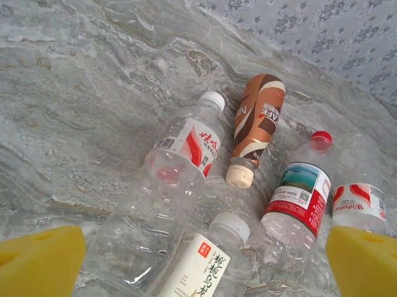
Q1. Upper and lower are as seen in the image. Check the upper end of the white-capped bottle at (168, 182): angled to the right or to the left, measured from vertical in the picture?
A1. right

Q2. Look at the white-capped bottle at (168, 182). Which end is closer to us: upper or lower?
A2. lower

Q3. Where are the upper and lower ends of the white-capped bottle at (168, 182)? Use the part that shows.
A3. (215, 91) and (114, 287)

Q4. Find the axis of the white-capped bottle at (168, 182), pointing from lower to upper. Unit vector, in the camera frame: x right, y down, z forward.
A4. [0.36, -0.75, 0.55]

